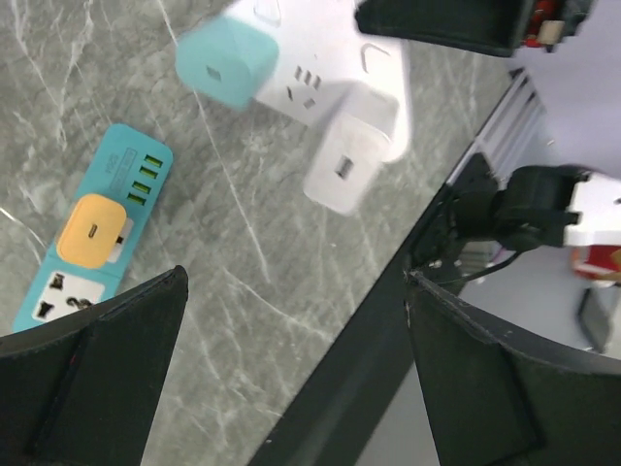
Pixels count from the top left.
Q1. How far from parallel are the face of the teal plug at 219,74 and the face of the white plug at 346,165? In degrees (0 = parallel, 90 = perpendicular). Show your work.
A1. Normal (right, down, forward): (-0.29, 0.61, -0.74)
Other normal: (-0.25, 0.44, -0.86)
Result: 12°

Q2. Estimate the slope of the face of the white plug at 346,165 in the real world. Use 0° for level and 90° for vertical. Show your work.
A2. Normal (right, down, forward): (-0.25, 0.44, -0.86)
Up: (0.54, 0.01, -0.84)
Result: 53°

